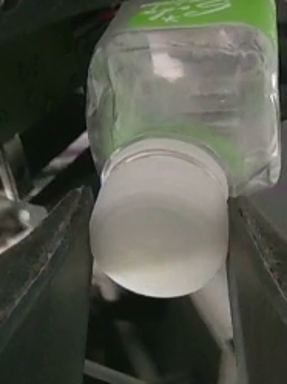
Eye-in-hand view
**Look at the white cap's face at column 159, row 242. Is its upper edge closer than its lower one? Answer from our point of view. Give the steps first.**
Normal (right, down, forward): x=-0.01, y=0.45, z=-0.89
Result: yep

